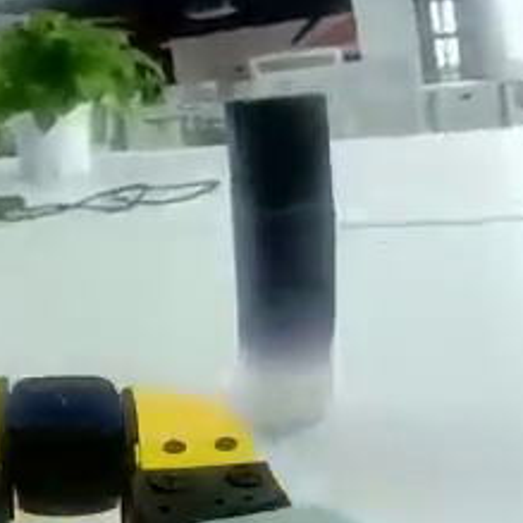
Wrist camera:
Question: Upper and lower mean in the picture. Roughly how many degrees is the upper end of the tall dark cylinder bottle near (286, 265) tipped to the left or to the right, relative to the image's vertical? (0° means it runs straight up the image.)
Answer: left by 1 deg

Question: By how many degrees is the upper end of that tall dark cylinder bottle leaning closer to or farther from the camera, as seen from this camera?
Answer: closer by 21 deg

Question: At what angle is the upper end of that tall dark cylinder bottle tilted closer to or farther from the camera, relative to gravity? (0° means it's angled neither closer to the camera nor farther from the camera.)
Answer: farther by 1 deg

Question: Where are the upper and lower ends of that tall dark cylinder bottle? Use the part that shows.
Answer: (276, 94) and (280, 435)

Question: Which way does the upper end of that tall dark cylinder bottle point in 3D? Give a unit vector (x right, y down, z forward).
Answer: (-0.04, -0.95, -0.31)

